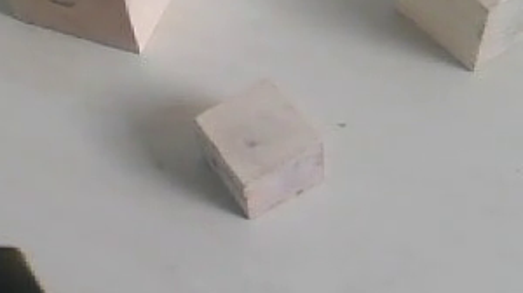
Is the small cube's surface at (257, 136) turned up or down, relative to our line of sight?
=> up
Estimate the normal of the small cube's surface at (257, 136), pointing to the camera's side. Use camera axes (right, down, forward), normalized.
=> [-0.05, -0.46, -0.89]
